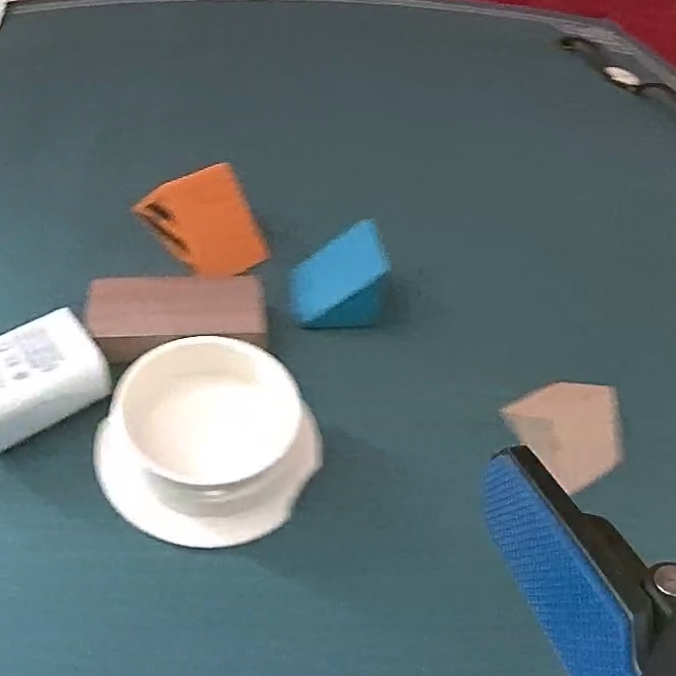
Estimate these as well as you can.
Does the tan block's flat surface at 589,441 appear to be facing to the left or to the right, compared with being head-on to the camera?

right

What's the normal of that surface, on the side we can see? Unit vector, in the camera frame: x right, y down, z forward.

(0.39, 0.03, -0.92)

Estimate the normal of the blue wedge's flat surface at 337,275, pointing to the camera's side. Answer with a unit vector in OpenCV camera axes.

(-0.58, -0.45, -0.68)

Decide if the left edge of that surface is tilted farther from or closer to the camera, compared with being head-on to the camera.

farther

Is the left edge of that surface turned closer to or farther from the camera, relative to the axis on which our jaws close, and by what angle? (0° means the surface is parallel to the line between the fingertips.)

44 degrees farther

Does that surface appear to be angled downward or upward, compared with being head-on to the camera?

up

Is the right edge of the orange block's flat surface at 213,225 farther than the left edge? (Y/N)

Y

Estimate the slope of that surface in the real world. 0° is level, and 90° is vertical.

48 degrees

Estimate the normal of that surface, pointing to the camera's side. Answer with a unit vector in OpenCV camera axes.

(0.53, 0.04, -0.84)

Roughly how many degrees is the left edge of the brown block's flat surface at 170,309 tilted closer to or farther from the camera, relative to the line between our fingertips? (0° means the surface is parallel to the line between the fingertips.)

1 degree closer

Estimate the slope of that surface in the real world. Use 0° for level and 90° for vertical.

1 degree

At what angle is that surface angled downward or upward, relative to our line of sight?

44 degrees up

